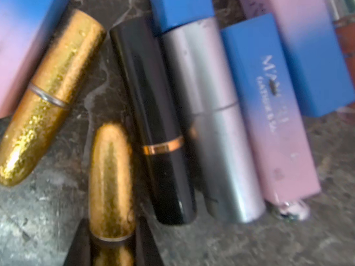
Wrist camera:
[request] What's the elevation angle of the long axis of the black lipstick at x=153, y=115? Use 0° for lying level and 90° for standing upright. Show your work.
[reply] Ends: lower x=178, y=225; upper x=131, y=18
Axis, upper to lower (right, down, forward): [0.20, 0.94, 0.26]
Up: [0.30, 0.20, -0.93]
Result: 1°.
